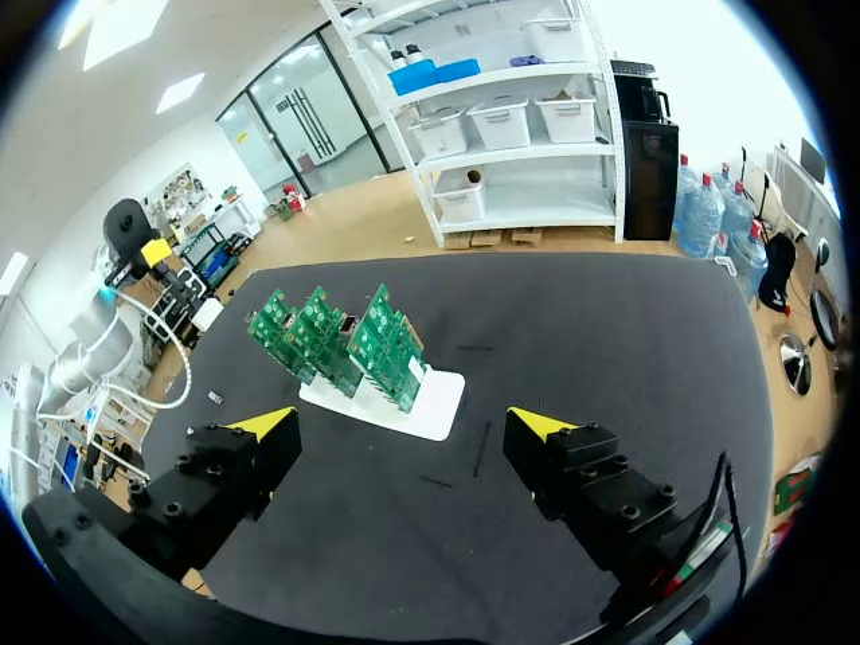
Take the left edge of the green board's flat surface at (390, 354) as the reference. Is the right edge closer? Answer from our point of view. no
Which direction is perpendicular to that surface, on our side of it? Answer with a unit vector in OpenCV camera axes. [0.90, 0.08, -0.43]
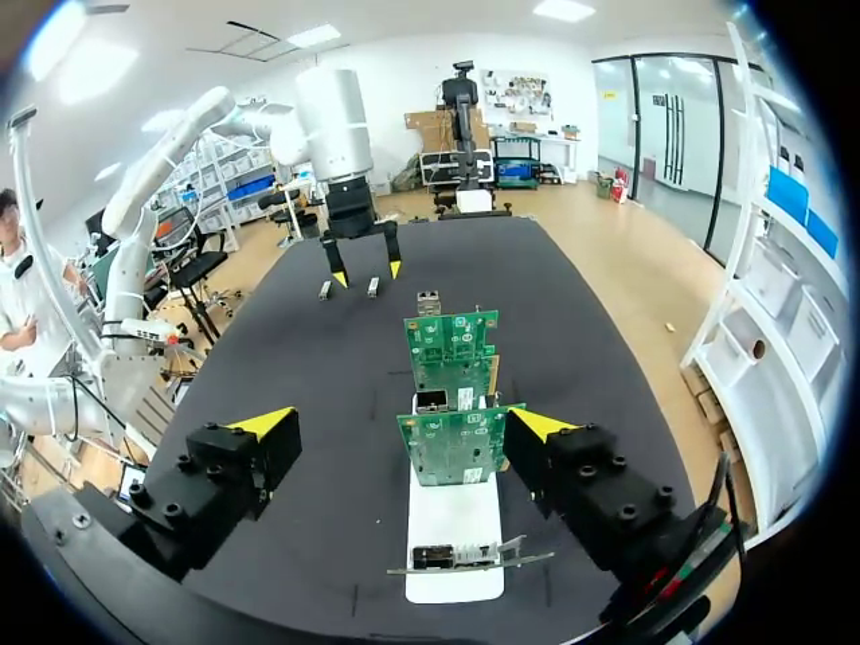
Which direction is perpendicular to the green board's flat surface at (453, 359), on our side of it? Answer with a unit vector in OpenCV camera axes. [0.05, 0.63, -0.78]
